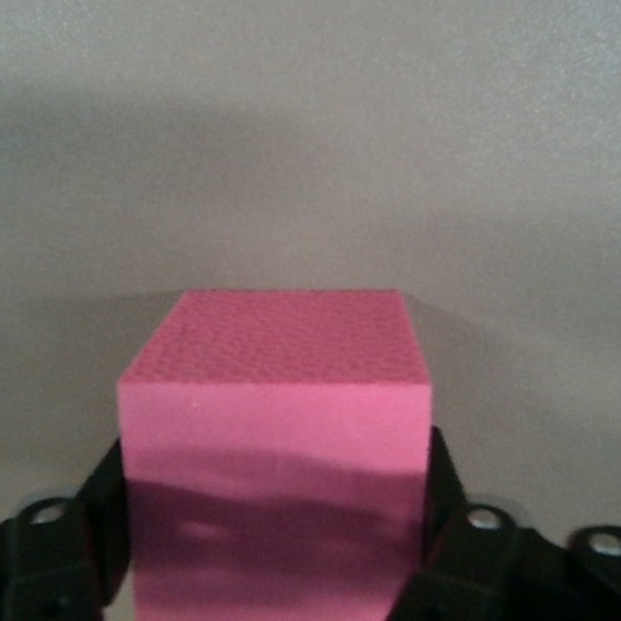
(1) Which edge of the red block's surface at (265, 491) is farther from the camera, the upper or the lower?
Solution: lower
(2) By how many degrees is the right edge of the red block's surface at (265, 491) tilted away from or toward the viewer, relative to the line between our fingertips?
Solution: toward by 1 deg
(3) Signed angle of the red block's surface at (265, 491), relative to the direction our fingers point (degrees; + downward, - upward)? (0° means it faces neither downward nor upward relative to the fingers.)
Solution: 7
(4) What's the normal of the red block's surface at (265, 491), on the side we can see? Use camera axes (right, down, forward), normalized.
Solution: [-0.04, 0.32, -0.95]
